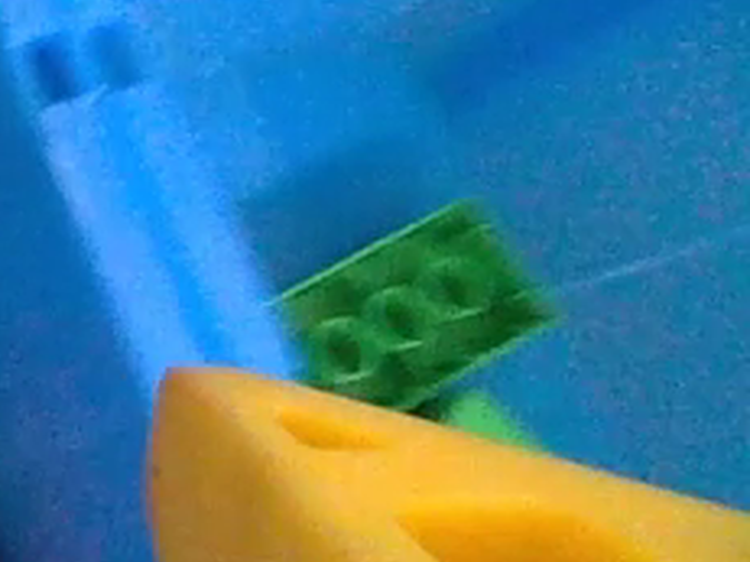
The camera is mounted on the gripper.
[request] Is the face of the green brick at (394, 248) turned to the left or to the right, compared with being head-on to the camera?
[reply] right
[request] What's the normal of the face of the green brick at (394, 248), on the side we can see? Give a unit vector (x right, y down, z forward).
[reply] (0.43, -0.23, -0.87)
